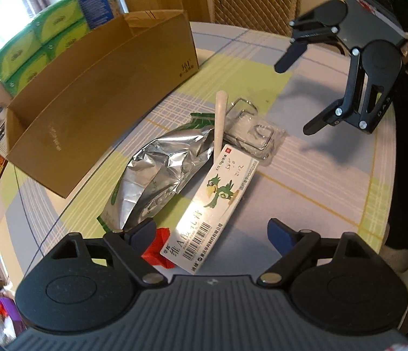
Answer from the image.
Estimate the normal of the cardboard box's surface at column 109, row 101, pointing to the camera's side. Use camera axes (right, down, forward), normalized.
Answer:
(0.77, 0.52, -0.37)
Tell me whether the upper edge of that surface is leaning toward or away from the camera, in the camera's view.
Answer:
Toward.
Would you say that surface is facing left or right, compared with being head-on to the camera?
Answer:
Right.
